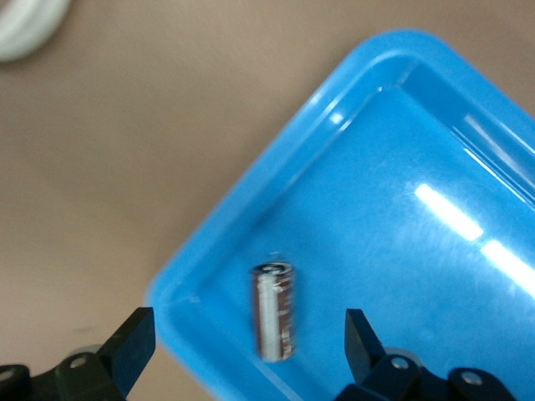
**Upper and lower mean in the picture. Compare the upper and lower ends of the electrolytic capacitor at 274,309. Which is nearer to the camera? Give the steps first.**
Ends: lower 275,362; upper 272,262
Axis, upper to lower (right, down, forward): x=0.03, y=1.00, z=0.09
Result: The upper end

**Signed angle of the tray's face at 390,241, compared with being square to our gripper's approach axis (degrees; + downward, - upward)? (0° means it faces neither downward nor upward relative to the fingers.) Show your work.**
Normal (right, down, forward): x=-0.19, y=0.12, z=-0.97
Fingers: x=0.01, y=-0.08, z=1.00
Result: 2

